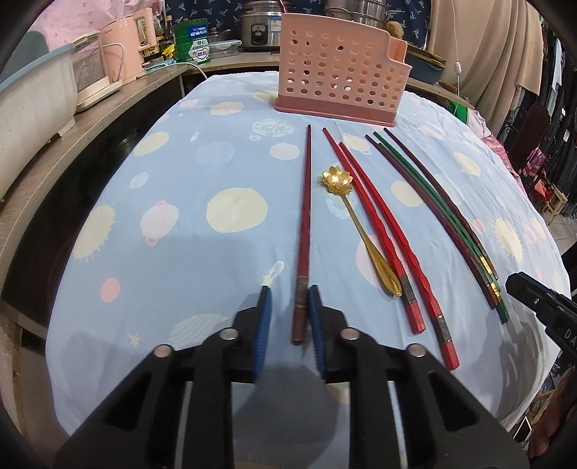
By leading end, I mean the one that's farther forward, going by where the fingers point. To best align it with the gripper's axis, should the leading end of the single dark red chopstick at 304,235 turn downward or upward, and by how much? Turn it down by 38°
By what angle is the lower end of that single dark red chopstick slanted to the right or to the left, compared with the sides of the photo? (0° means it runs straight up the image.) Left by 3°
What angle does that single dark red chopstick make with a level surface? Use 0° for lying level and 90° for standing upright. 0°
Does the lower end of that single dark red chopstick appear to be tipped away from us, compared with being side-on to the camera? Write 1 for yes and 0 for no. 0
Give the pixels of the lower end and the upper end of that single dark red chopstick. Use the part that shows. 297,345 and 308,124
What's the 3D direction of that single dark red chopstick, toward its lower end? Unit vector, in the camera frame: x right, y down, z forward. (-0.08, 0.80, -0.59)
